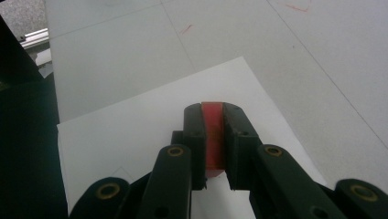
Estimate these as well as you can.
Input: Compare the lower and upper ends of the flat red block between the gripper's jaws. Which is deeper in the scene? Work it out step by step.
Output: Ends: lower (215, 177); upper (213, 102)
Axis, upper to lower (right, down, forward): [-0.02, 0.87, -0.49]
Result: upper
